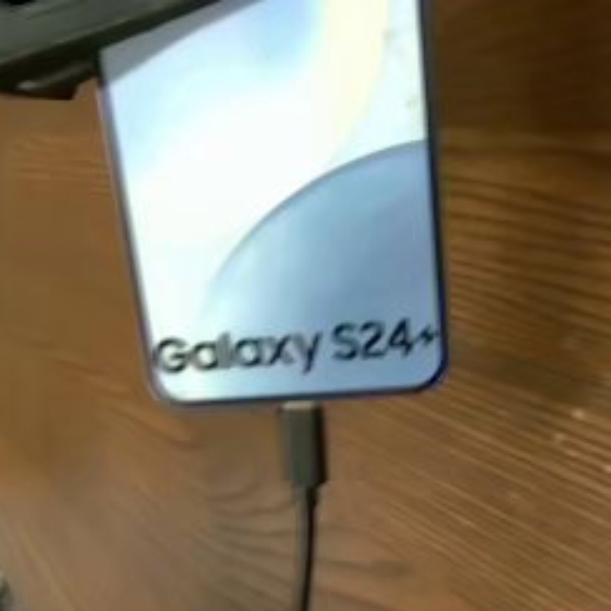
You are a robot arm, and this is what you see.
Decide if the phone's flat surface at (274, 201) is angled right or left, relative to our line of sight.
Left

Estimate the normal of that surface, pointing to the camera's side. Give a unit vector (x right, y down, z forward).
[-0.24, 0.14, -0.96]

